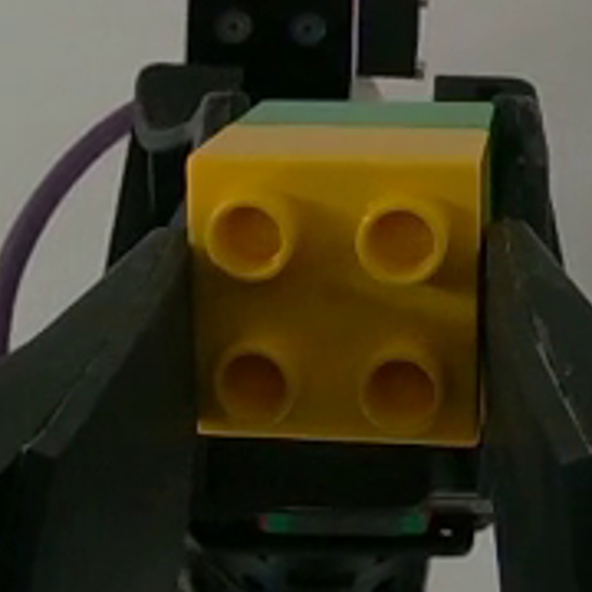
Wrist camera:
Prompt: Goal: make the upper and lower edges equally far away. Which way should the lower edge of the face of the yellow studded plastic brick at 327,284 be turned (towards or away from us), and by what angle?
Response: Turn it 13 degrees towards us.

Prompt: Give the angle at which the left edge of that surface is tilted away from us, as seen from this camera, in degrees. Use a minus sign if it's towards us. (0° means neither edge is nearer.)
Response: 6

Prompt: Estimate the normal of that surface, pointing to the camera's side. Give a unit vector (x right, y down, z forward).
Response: [-0.12, 0.24, -0.96]

